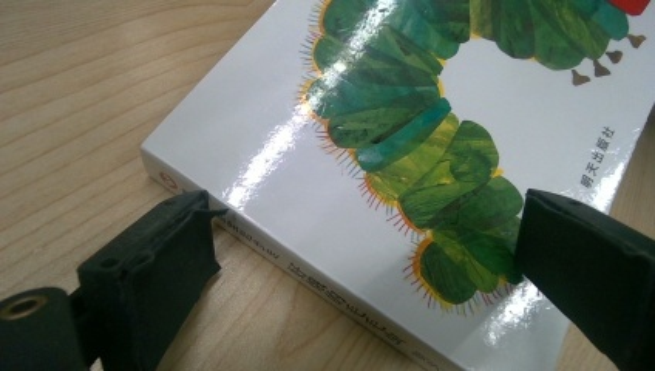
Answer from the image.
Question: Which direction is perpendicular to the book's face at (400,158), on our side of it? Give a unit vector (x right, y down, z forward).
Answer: [0.16, -0.33, -0.93]

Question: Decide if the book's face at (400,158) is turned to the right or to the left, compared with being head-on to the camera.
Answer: Right

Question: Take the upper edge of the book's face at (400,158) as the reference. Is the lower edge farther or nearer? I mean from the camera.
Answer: Nearer

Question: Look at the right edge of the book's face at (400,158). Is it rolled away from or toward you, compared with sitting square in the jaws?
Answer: Away

